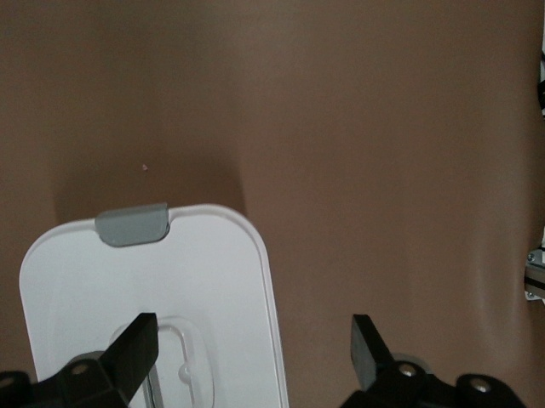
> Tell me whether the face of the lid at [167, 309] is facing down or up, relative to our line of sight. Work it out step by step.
Normal (right, down, forward): x=0.07, y=0.11, z=-0.99
Result: down
